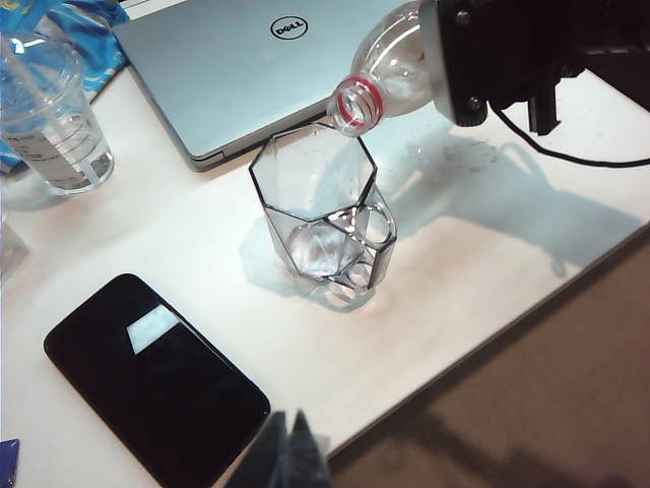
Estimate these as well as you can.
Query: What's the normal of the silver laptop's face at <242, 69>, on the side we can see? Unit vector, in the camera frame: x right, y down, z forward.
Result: (-0.03, -0.51, -0.86)
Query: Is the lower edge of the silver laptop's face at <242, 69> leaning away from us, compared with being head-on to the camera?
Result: No.
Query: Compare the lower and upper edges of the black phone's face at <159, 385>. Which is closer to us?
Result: Lower.
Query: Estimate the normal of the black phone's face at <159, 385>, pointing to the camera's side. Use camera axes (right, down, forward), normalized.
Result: (-0.03, -0.50, -0.87)
